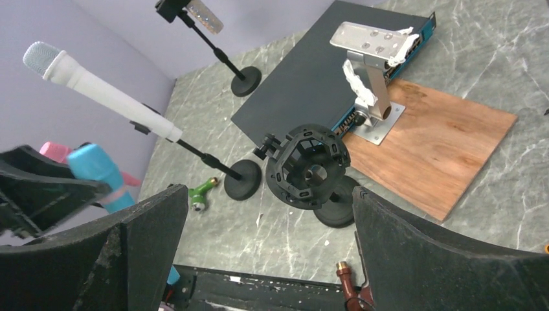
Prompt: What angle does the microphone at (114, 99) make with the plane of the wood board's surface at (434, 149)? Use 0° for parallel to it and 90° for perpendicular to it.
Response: 76°

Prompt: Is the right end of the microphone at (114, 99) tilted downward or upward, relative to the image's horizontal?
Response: down

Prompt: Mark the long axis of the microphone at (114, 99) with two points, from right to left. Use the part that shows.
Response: (180, 137) and (27, 49)

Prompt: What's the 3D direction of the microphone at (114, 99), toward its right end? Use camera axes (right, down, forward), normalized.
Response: [0.67, 0.45, 0.59]

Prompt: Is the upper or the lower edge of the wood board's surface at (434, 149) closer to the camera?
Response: lower

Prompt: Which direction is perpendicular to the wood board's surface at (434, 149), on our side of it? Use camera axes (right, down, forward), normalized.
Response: [-0.51, -0.41, -0.76]

